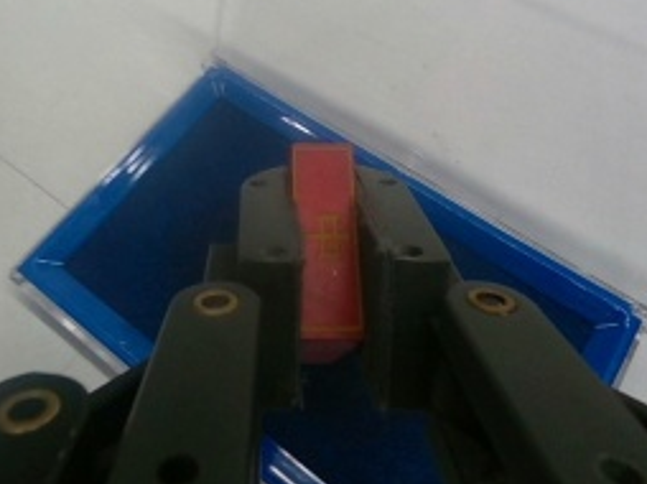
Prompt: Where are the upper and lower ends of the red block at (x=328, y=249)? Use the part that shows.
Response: (x=319, y=143) and (x=338, y=360)

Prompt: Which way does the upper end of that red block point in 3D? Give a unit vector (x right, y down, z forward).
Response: (-0.08, -0.95, 0.30)

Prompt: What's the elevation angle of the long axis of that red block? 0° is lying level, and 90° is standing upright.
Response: 3 degrees

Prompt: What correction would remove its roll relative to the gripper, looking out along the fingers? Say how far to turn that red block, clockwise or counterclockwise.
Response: Turn it clockwise by 3 degrees

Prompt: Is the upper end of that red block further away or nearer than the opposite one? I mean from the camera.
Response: Further away

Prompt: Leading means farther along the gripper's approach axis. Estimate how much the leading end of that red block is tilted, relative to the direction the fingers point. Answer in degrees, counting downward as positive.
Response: -48

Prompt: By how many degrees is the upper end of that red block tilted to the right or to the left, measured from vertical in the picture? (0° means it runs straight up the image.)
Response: To the left by 5 degrees

